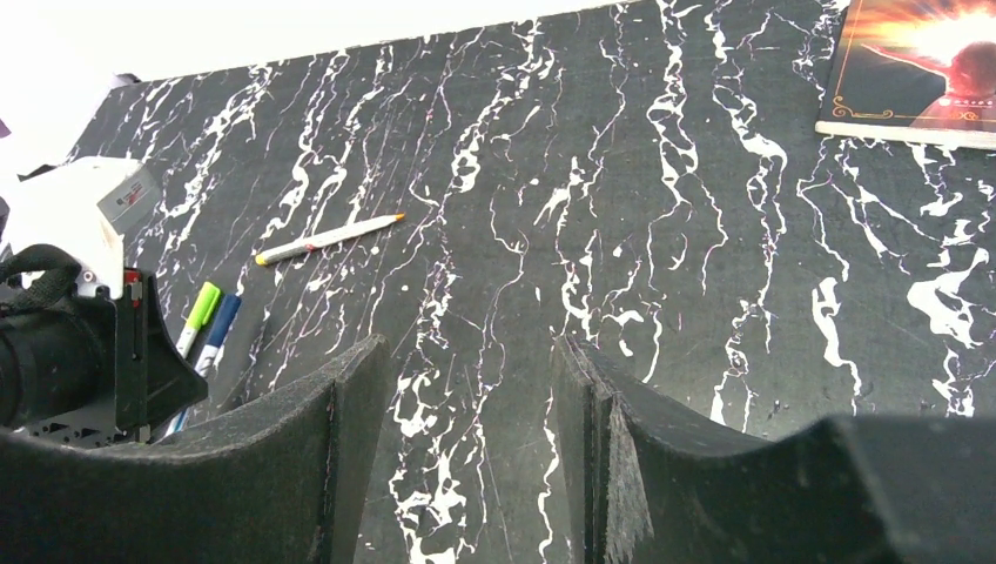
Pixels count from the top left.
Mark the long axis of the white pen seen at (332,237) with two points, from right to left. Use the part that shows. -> (403,215) and (255,260)
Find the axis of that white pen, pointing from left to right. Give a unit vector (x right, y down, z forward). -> x=0.95, y=-0.25, z=-0.18
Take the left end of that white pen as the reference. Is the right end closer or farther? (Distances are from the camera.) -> Closer.
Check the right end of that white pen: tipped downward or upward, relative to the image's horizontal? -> Upward.
